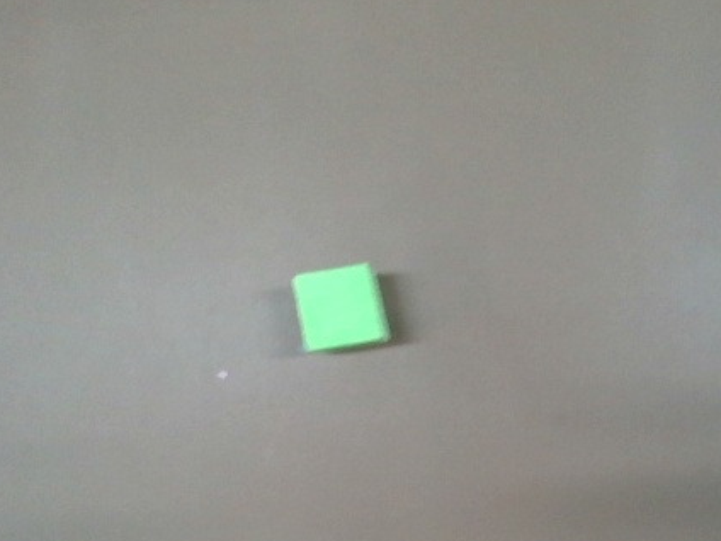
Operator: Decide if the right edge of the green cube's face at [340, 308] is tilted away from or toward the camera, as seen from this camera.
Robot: toward the camera
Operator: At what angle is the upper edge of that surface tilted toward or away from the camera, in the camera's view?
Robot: away from the camera by 4°
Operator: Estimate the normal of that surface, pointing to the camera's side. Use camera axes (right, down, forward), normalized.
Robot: [-0.13, -0.12, -0.98]
